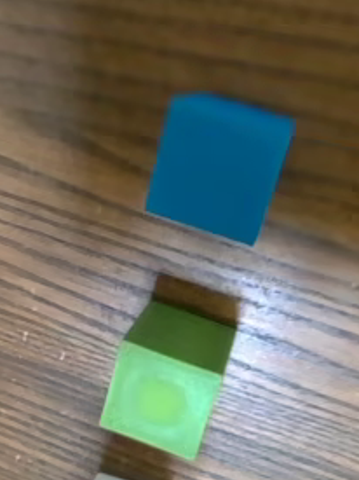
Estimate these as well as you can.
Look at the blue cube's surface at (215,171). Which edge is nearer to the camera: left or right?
Right.
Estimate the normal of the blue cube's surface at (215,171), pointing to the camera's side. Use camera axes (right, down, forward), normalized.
[-0.22, 0.24, -0.95]
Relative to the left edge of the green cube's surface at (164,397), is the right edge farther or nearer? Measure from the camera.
Nearer.
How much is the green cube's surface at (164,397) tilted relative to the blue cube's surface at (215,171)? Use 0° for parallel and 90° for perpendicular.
5°.
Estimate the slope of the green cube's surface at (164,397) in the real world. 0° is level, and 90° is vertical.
6°.
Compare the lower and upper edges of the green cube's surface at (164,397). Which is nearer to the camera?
Upper.
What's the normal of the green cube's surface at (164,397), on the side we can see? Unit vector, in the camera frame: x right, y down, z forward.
[-0.22, 0.15, -0.96]
